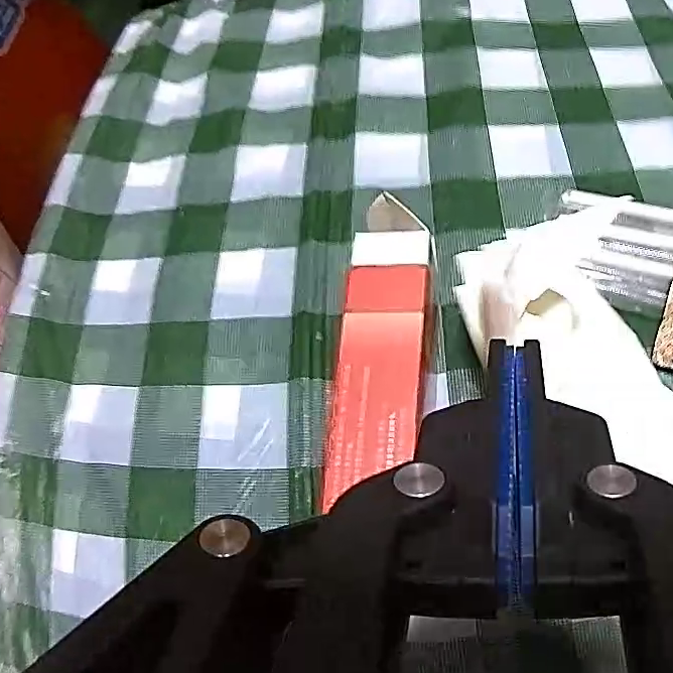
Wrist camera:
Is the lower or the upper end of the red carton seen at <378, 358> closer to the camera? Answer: lower
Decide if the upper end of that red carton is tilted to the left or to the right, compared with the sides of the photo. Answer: right
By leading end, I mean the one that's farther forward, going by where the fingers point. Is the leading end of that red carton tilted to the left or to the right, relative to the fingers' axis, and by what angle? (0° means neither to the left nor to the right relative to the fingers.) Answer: 4° right
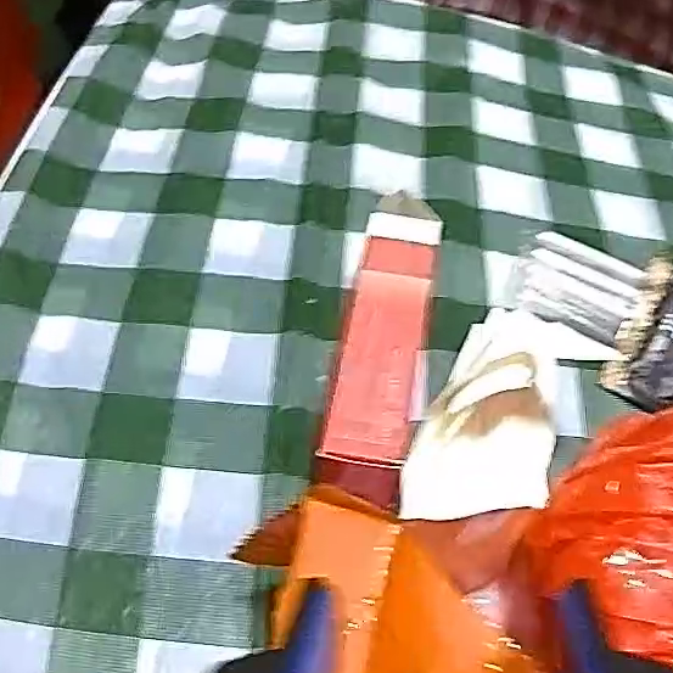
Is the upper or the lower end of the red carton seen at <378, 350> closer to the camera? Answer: lower
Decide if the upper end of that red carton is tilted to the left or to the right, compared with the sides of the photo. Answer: right
